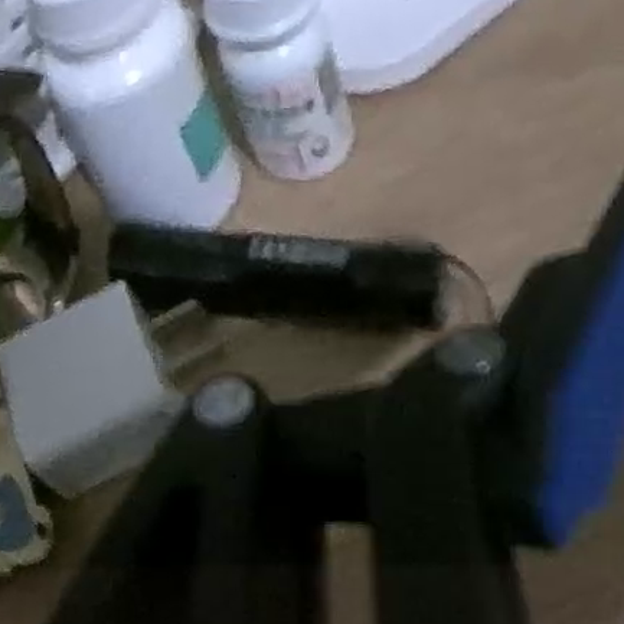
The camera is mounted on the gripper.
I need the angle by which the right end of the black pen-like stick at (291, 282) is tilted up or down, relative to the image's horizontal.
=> 7 degrees down
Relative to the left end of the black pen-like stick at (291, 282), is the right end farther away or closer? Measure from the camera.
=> closer
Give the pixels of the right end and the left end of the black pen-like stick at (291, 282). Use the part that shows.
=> (480, 297) and (105, 254)
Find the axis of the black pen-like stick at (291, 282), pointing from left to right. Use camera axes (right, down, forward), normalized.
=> [0.95, 0.05, -0.31]
